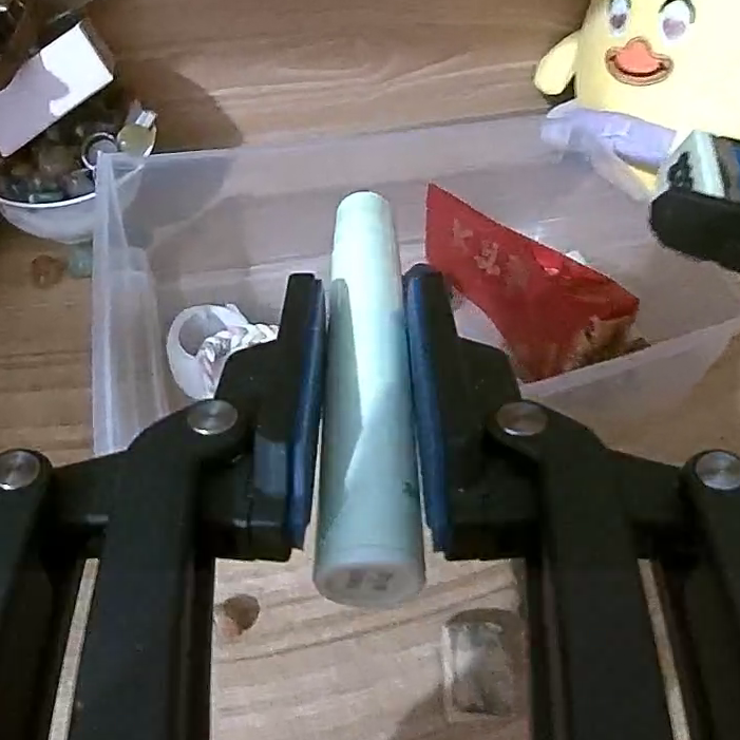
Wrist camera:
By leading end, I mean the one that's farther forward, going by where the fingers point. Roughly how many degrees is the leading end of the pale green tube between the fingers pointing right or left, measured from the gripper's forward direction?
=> 0°
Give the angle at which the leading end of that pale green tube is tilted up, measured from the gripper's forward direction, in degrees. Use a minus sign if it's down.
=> 14
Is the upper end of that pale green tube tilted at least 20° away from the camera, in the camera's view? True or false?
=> true
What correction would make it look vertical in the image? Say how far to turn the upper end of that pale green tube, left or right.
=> 0°
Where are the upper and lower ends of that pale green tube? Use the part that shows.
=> <366, 191> and <369, 606>
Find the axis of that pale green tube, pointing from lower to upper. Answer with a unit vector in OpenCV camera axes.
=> [-0.01, -0.77, 0.64]
